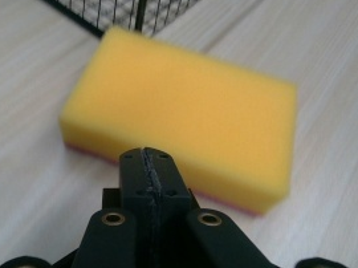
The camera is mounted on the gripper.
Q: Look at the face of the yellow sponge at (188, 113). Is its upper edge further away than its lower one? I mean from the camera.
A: Yes.
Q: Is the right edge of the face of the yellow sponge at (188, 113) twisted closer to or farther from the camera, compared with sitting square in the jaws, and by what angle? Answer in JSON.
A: {"direction": "farther", "degrees": 3}
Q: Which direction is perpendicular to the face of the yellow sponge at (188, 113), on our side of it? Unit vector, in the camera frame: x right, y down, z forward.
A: (0.24, -0.50, -0.83)
